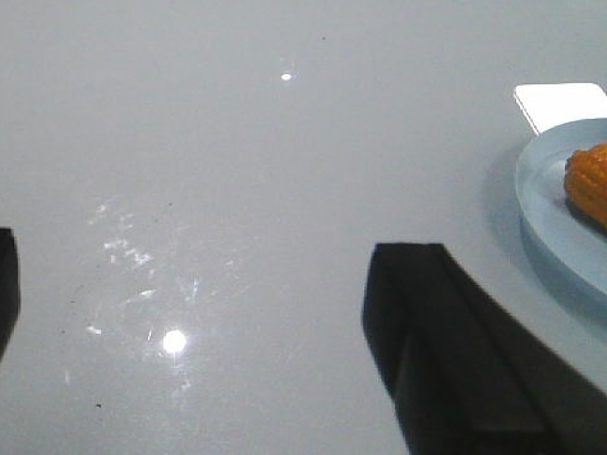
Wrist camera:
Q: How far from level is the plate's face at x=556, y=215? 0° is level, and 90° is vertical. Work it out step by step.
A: Normal (right, down, forward): x=0.06, y=-0.65, z=-0.76
Up: x=0.07, y=-0.64, z=-0.76
Result: 1°
